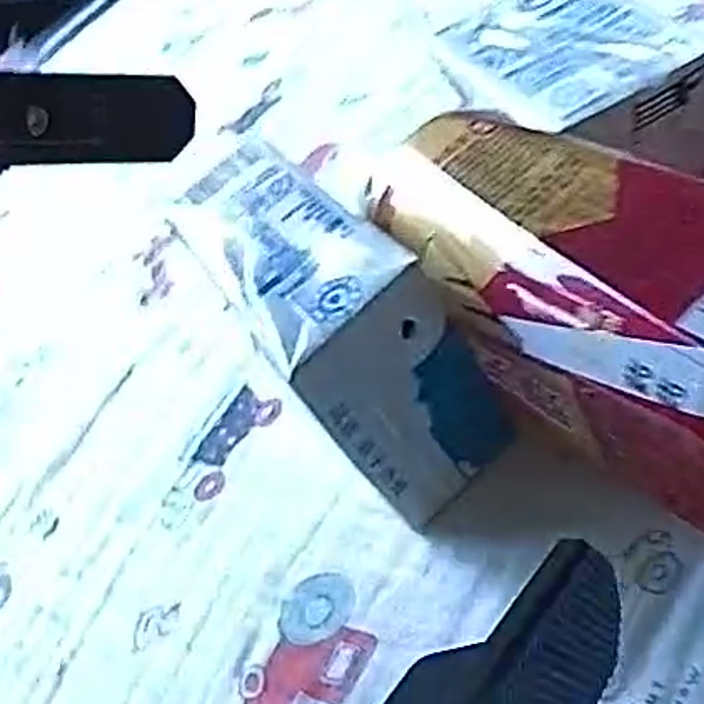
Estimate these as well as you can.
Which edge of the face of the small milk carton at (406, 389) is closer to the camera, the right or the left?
the left edge
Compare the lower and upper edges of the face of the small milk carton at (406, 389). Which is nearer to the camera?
the upper edge
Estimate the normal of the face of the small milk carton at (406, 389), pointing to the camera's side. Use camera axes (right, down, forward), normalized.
(0.41, 0.41, -0.81)
